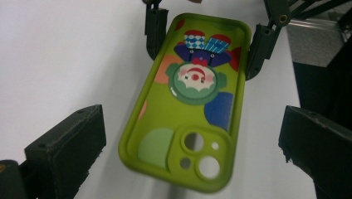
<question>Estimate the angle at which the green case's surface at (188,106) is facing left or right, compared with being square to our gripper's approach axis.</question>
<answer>1 degree left.</answer>
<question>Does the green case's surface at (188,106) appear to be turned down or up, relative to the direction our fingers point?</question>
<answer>Up.</answer>
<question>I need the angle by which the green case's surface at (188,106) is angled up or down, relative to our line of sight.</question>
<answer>25 degrees up.</answer>
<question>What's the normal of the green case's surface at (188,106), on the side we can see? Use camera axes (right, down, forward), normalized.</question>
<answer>x=-0.02, y=-0.46, z=-0.89</answer>
